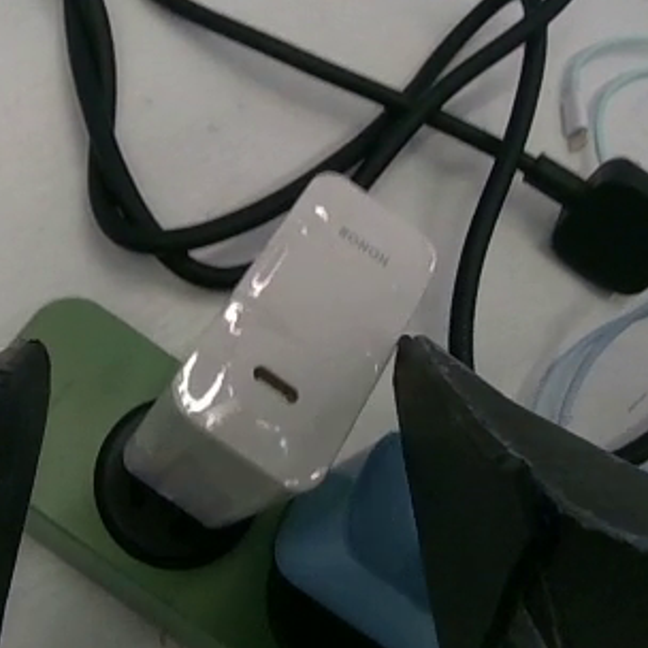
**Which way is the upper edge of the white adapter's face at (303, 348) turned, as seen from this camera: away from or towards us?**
Away from us

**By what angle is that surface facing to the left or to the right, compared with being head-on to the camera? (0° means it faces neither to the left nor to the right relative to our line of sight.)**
17 degrees to the right

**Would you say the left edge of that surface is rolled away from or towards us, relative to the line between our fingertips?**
Towards us

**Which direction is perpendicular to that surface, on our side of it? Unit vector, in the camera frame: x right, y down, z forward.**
(0.30, -0.27, -0.91)

